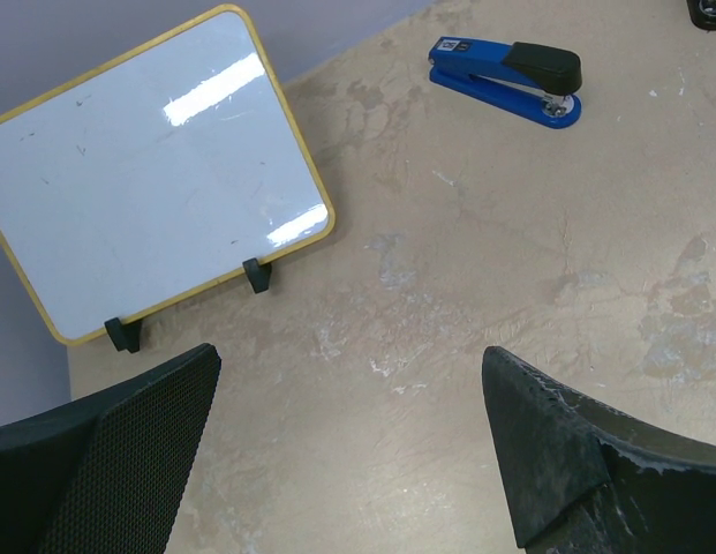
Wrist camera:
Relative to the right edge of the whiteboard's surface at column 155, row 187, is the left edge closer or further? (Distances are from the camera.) Further.
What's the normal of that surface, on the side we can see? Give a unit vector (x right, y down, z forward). x=-0.07, y=0.15, z=-0.99
